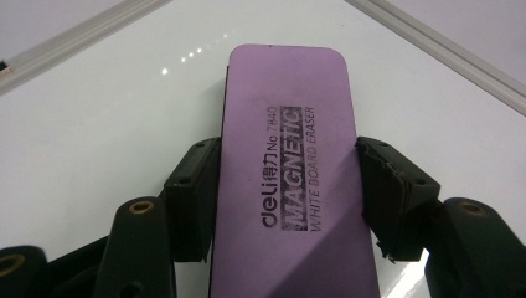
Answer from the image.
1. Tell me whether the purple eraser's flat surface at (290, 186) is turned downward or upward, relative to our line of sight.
Upward
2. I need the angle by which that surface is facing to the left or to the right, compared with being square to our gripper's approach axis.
3 deg to the right
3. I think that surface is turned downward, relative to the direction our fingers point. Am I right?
No
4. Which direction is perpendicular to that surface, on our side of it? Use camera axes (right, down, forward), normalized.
x=0.05, y=-0.40, z=-0.92
